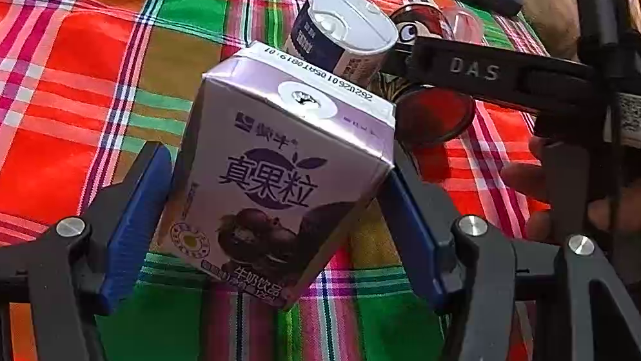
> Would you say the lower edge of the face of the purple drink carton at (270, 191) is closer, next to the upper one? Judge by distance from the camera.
Nope.
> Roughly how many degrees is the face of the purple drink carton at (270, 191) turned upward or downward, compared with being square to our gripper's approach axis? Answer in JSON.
{"direction": "up", "degrees": 4}
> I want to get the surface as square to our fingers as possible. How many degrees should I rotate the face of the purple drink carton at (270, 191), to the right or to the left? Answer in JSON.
{"turn": "right", "degrees": 12}
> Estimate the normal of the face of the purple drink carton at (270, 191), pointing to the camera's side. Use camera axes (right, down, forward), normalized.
[-0.09, 0.51, -0.85]
